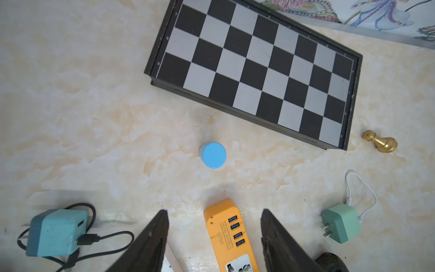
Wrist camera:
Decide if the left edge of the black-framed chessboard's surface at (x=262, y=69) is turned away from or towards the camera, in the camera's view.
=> Towards
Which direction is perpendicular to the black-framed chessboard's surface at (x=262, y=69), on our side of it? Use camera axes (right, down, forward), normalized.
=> [0.19, -0.06, -0.98]
